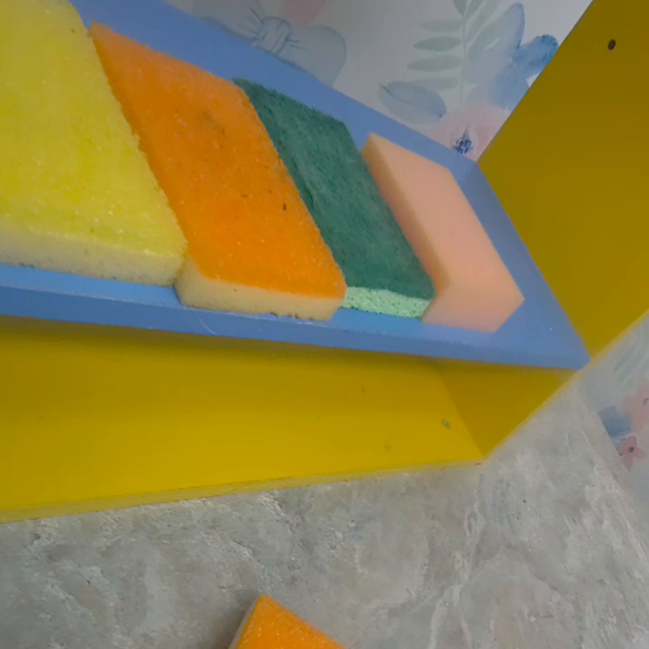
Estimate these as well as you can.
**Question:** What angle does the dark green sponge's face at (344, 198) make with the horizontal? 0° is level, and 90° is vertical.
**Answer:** 0 degrees.

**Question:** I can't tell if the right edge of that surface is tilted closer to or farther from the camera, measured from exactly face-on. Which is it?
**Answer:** Farther.

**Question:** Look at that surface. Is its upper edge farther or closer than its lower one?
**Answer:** Farther.

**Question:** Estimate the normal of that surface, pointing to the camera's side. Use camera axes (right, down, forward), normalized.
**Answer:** [0.50, -0.66, -0.55]

